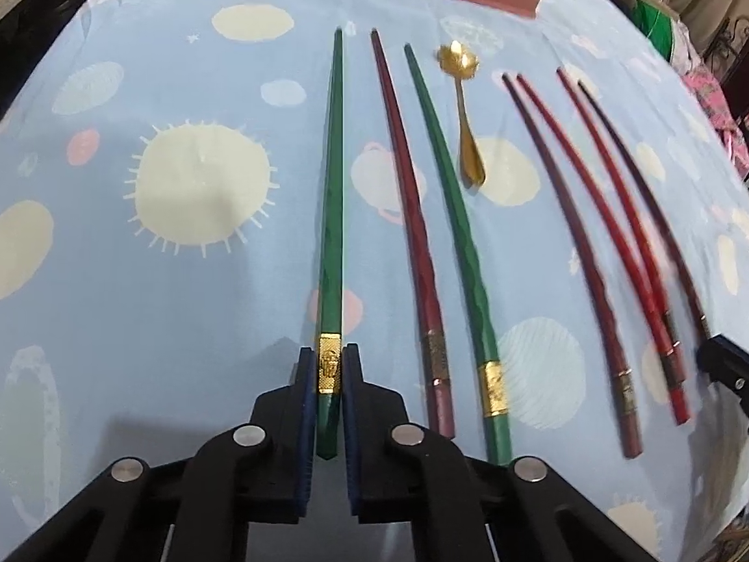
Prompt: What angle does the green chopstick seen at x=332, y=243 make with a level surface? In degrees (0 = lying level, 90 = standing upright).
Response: 2 degrees

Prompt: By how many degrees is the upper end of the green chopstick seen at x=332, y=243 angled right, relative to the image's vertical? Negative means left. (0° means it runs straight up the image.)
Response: 1

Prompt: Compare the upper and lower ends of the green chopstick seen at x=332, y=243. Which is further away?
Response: the upper end

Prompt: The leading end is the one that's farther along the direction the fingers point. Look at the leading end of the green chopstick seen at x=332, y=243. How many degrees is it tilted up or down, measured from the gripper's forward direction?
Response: up by 44 degrees

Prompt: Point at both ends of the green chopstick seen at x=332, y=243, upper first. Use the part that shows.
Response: x=337, y=28 and x=327, y=459

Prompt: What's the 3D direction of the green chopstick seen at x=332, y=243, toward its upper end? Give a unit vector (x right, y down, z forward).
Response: (-0.03, -0.90, 0.44)

